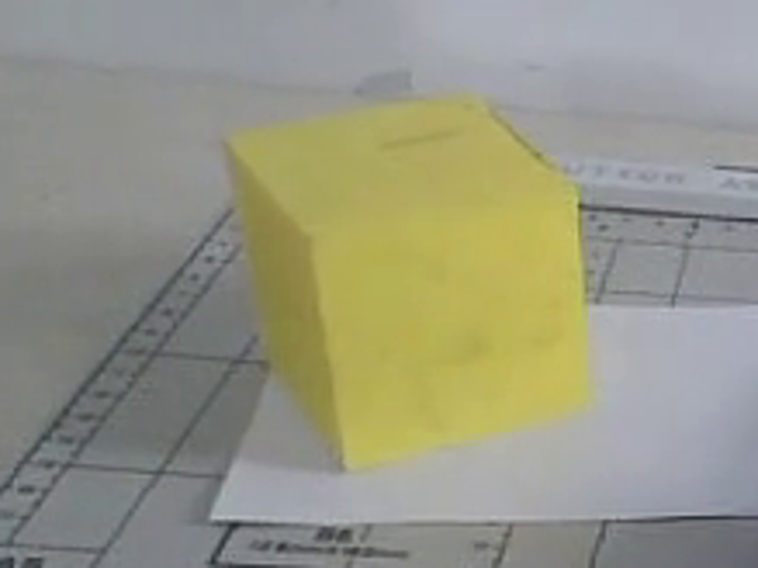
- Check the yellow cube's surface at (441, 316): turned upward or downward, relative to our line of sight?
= Down
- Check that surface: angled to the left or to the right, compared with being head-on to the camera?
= Right
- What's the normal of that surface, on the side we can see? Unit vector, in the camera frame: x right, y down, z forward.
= x=0.33, y=0.43, z=-0.84
